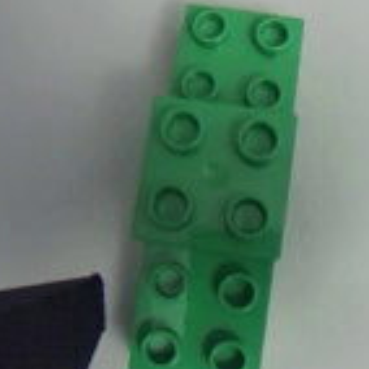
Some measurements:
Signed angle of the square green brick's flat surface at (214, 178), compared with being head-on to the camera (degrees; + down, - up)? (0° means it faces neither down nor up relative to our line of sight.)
-8
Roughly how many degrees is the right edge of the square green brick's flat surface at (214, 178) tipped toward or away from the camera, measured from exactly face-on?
toward by 3 deg
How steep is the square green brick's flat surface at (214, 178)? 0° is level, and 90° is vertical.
1 deg
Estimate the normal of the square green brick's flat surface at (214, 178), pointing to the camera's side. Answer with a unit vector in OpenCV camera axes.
x=-0.10, y=-0.14, z=-0.99
